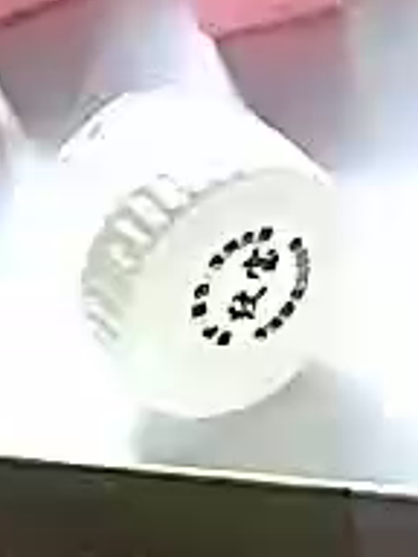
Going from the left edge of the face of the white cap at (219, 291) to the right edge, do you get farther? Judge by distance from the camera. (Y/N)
Y
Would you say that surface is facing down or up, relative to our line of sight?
Down.
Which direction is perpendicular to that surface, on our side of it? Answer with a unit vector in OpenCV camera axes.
(0.47, 0.46, -0.75)
